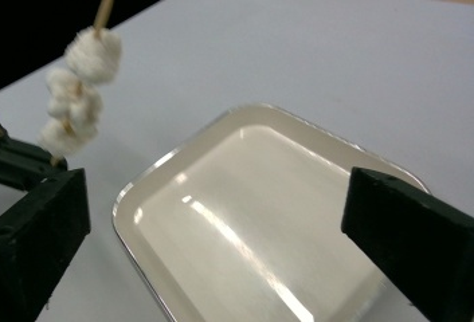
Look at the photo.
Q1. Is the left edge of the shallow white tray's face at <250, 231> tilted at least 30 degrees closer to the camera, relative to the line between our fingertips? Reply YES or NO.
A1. NO

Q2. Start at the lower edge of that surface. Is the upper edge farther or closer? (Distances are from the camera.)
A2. farther

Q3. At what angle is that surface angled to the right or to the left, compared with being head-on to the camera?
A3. 8 degrees to the left

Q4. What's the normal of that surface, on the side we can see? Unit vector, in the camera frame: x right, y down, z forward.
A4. x=-0.16, y=-0.64, z=-0.75

